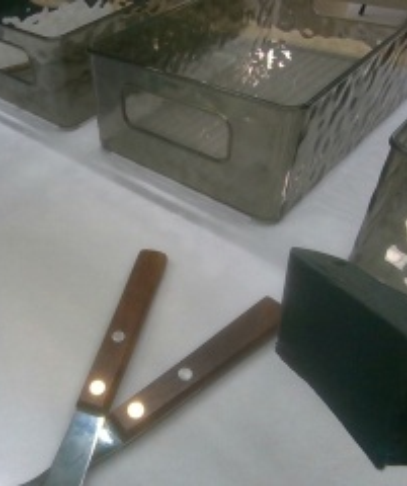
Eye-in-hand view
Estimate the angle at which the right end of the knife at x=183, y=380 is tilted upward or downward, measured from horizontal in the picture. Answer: upward by 37 degrees
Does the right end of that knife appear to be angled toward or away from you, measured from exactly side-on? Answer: away from me
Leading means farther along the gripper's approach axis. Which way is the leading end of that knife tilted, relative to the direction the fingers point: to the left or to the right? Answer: to the right
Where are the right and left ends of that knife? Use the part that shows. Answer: x=280, y=307 and x=84, y=454
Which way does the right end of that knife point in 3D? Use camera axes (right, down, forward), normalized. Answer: x=0.72, y=-0.47, z=0.52
